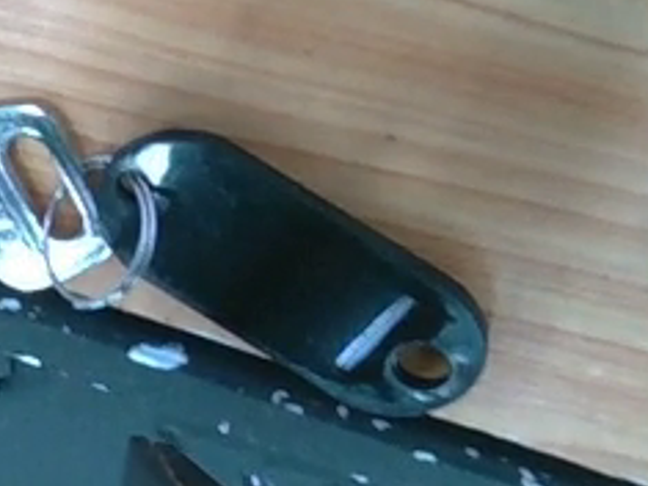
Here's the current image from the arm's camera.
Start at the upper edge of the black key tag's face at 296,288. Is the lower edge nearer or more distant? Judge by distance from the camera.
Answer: More distant
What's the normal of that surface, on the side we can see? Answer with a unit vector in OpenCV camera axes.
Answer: x=-0.18, y=0.50, z=-0.85
